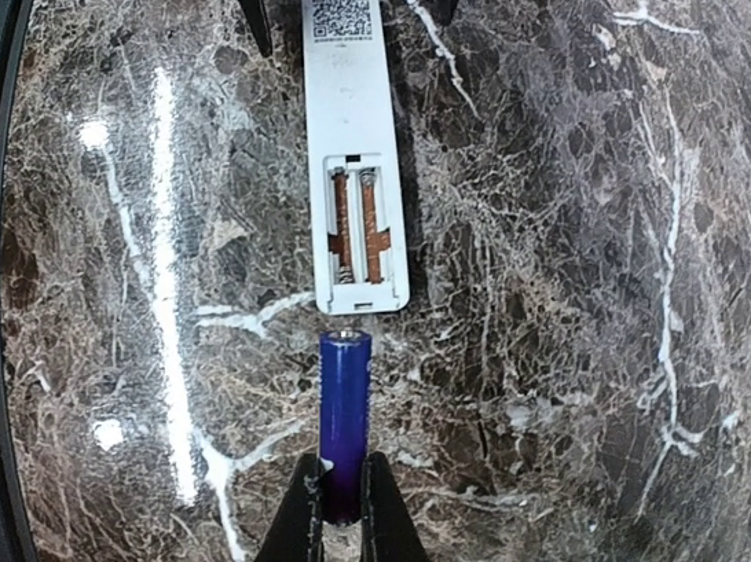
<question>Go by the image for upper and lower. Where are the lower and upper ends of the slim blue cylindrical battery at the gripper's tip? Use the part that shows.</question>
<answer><340, 524> and <346, 331></answer>
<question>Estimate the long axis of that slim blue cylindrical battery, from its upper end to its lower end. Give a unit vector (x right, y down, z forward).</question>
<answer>[-0.03, 0.99, 0.12]</answer>
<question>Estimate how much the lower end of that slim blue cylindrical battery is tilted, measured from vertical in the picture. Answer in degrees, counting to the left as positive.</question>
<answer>2</answer>
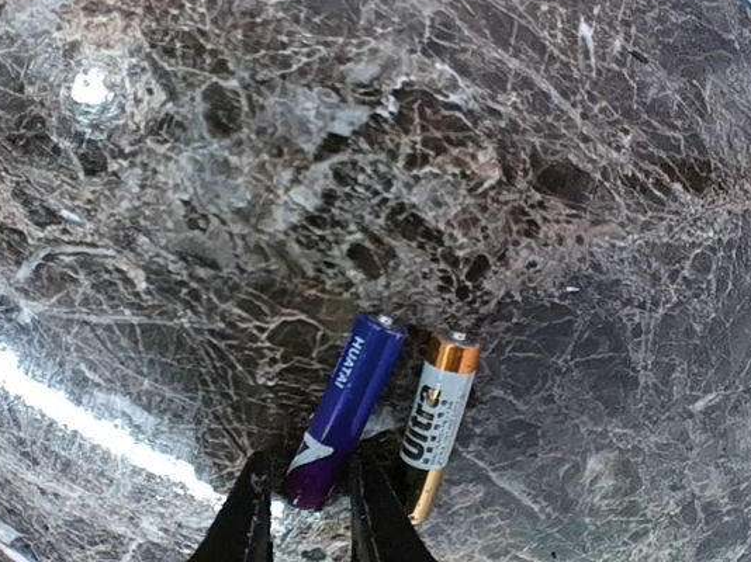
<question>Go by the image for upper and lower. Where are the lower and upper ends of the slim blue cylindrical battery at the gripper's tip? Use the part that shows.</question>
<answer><295, 505> and <391, 319></answer>
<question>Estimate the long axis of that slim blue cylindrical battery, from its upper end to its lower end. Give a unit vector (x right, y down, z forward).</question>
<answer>[-0.41, 0.91, 0.11]</answer>
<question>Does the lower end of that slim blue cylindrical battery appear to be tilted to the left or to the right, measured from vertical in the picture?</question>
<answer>left</answer>
